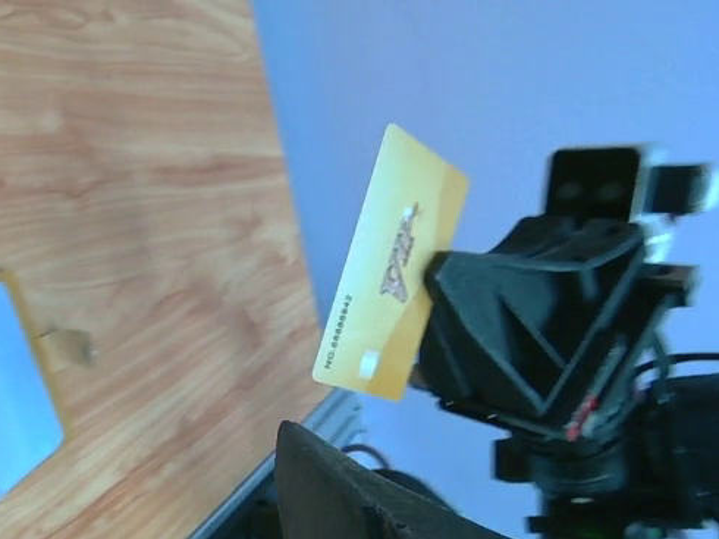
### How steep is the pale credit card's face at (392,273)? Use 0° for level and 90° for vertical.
28°

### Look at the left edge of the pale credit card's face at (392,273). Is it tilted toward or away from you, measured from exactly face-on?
toward

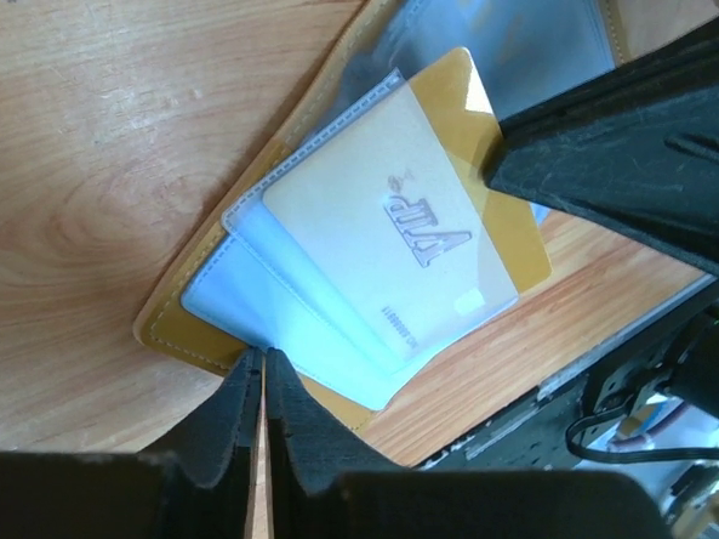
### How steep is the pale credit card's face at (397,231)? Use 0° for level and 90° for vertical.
19°

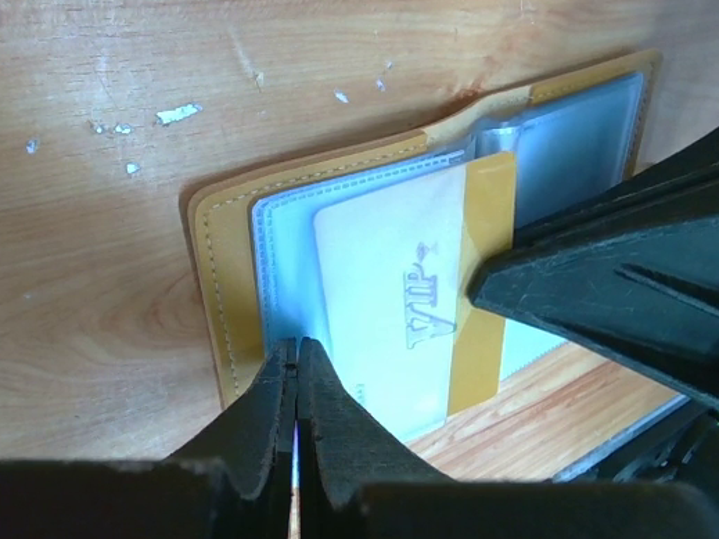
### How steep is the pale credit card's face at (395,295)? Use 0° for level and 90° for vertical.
11°

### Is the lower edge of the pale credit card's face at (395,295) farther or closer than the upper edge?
farther

